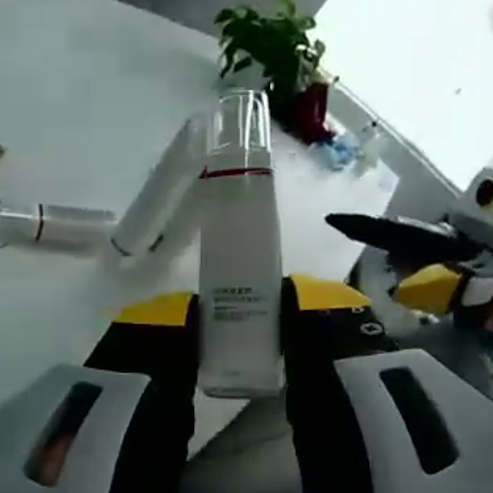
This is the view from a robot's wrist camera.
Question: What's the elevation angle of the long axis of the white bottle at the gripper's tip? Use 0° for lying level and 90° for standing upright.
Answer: 28°

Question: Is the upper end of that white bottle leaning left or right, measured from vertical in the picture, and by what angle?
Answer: 0°

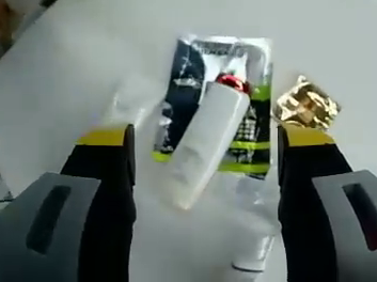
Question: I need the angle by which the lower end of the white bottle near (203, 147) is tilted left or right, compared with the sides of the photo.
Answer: 27° left

